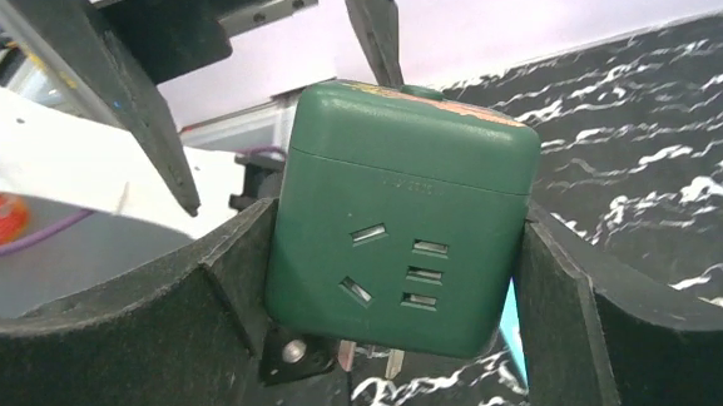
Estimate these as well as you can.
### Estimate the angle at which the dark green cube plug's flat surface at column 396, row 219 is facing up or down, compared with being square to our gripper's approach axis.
Up by 41 deg

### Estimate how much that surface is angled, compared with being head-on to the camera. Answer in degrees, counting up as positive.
-16

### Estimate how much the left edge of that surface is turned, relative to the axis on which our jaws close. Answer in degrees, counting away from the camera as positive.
1

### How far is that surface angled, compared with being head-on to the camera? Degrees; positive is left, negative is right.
3

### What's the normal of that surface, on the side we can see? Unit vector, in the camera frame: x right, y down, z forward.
x=-0.11, y=0.25, z=-0.96

